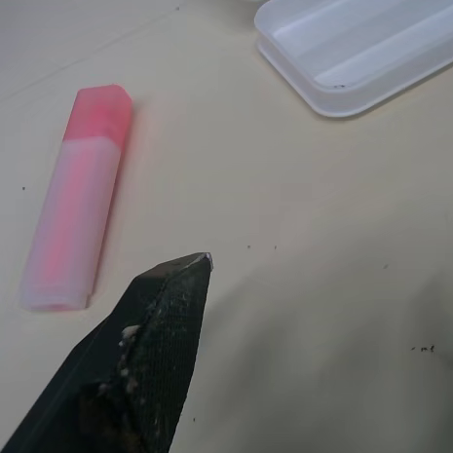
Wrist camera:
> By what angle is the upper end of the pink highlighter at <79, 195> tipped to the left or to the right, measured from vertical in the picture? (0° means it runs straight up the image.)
Right by 14 degrees
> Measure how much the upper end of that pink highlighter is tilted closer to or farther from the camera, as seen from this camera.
Farther by 30 degrees
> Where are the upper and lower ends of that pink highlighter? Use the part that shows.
<107, 82> and <52, 311>
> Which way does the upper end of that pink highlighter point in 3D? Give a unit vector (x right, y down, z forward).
(0.04, -0.90, 0.44)
